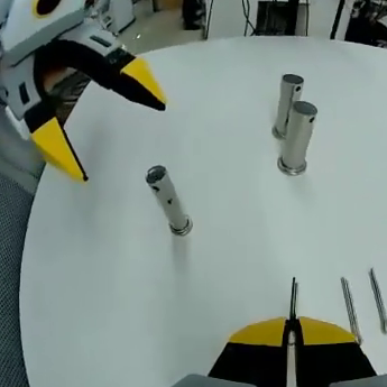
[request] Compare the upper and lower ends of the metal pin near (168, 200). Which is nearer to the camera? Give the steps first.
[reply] Ends: upper (153, 166); lower (185, 234)
Axis, lower to upper (right, down, forward): (-0.18, -0.58, -0.80)
Result: Upper
